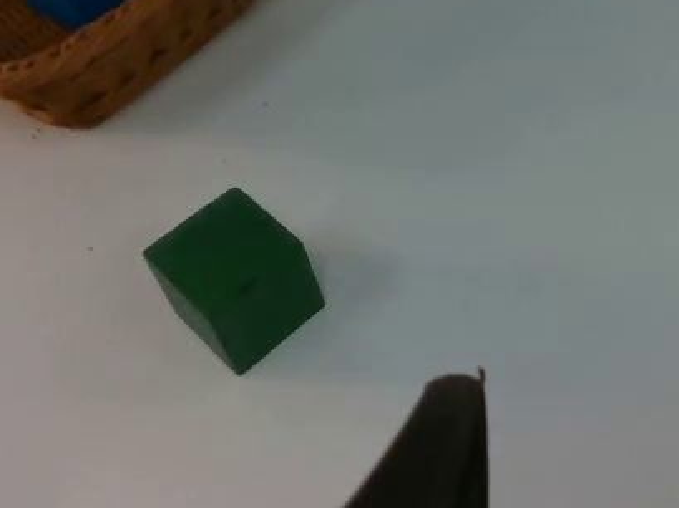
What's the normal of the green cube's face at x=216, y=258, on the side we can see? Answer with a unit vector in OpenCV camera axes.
[-0.18, -0.57, -0.80]

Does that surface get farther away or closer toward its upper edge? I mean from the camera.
farther away

